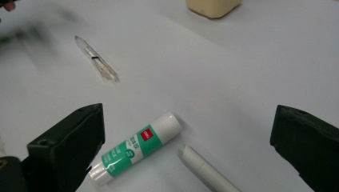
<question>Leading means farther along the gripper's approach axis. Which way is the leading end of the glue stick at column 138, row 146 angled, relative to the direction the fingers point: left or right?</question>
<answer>Right.</answer>
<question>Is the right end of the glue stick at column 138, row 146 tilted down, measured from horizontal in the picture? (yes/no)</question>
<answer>No.</answer>
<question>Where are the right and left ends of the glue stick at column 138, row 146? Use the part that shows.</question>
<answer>column 178, row 119 and column 91, row 178</answer>
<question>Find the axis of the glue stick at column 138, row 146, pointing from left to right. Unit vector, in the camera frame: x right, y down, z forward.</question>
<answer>x=0.82, y=-0.53, z=0.21</answer>
